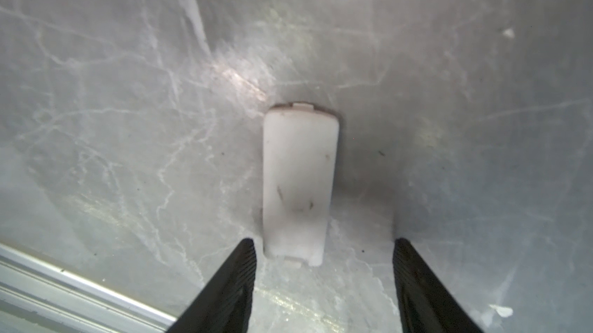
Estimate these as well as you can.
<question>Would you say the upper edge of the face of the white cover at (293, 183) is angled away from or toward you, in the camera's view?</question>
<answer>toward</answer>
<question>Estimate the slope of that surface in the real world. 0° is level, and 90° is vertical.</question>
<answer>7°</answer>
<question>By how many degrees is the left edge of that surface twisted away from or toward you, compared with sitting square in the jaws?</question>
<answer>away by 3°</answer>
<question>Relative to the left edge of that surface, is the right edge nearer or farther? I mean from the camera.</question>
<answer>nearer</answer>
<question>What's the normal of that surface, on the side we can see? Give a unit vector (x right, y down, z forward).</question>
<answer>x=-0.16, y=0.51, z=-0.85</answer>
